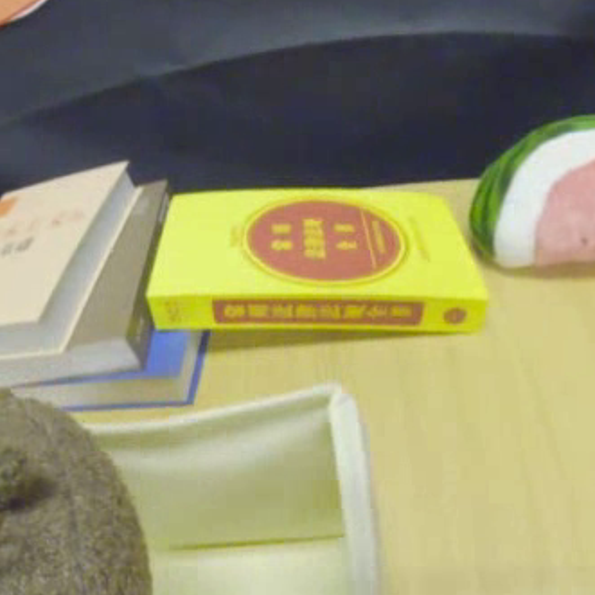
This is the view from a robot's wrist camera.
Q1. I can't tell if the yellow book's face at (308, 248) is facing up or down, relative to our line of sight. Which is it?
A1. up

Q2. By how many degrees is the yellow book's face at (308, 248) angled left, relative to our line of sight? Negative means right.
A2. -1

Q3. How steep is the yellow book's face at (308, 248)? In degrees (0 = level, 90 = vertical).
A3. 10°

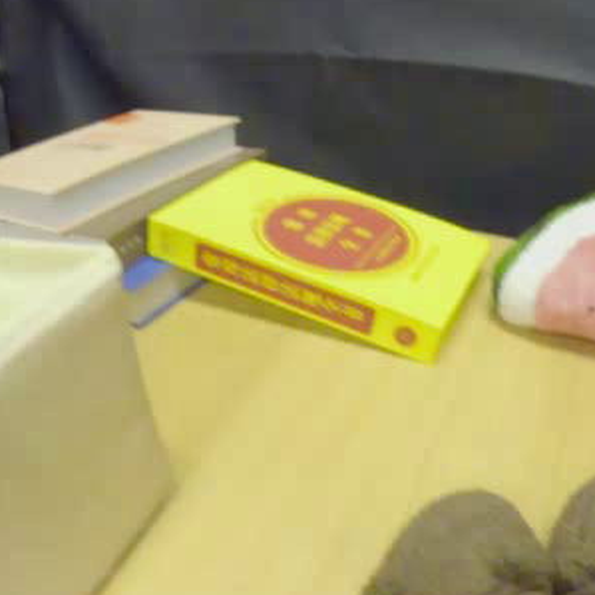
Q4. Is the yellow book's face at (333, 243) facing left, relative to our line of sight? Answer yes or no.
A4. no

